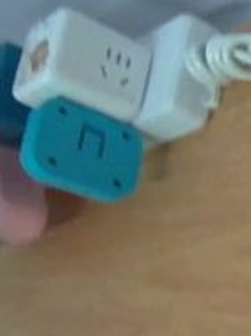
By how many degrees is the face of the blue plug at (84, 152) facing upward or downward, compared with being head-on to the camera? 13 degrees up.
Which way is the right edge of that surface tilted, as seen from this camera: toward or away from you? Away.
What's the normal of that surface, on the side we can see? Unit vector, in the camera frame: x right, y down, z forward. [0.42, -0.19, -0.89]
